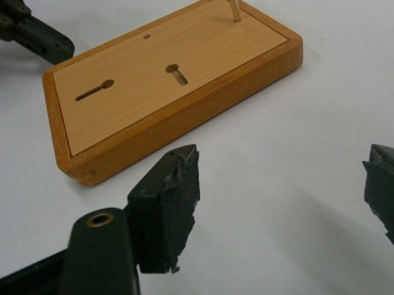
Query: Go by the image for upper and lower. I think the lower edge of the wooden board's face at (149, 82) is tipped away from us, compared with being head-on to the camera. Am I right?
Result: no
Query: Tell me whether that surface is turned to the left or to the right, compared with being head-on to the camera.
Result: left
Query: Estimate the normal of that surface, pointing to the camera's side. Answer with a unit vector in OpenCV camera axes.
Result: x=-0.32, y=-0.57, z=-0.76
